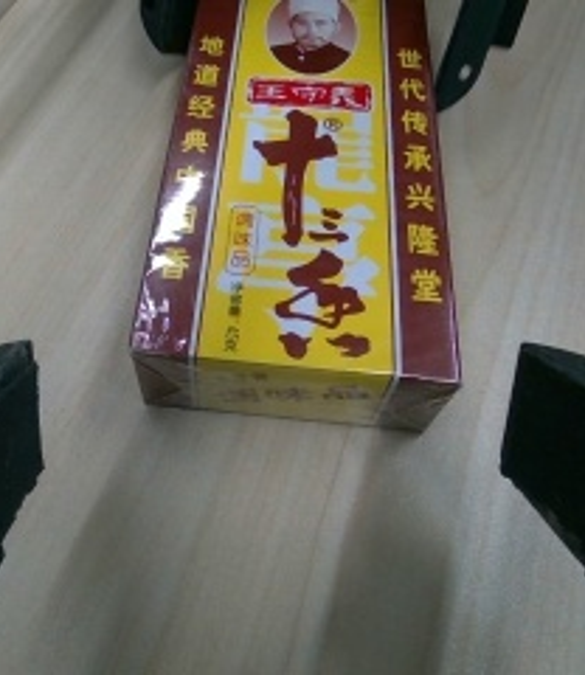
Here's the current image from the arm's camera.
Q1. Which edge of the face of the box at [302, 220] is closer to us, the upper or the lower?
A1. lower

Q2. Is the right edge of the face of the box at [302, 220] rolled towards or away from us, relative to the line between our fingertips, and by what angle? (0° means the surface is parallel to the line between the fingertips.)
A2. 0°

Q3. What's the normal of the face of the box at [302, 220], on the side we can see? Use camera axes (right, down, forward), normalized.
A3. x=0.10, y=-0.46, z=-0.88

